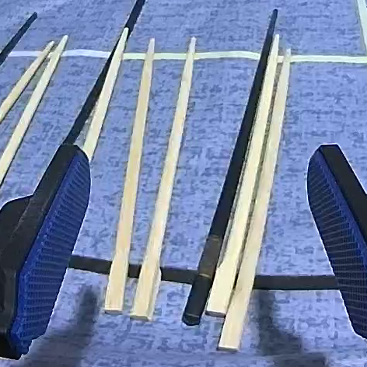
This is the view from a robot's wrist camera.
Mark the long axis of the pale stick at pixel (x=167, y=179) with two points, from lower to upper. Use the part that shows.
(x=140, y=319) and (x=194, y=38)
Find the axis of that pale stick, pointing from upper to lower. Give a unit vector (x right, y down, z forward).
[-0.12, 0.76, -0.64]
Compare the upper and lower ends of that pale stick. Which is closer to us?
lower
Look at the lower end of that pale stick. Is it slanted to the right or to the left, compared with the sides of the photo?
left
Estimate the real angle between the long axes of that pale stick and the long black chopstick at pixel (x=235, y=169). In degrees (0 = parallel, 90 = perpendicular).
9°
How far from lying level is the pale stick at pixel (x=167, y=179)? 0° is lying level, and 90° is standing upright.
0°
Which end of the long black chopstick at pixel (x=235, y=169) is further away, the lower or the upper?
upper
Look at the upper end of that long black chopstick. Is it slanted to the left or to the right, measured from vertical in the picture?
right
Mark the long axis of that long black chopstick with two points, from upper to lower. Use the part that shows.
(x=276, y=9) and (x=188, y=325)
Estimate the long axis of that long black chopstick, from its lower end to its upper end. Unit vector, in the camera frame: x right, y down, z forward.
[0.27, -0.74, 0.61]
